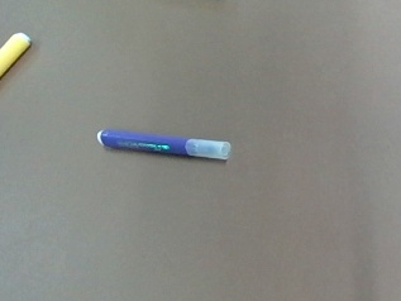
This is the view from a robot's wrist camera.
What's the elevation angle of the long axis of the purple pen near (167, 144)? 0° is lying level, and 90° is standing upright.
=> 0°
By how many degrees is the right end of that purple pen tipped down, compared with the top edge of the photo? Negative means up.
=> 6
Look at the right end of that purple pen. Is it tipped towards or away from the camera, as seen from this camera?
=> towards
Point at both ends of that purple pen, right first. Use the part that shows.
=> (229, 151) and (97, 137)
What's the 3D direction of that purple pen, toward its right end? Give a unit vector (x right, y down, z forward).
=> [0.80, 0.09, -0.60]
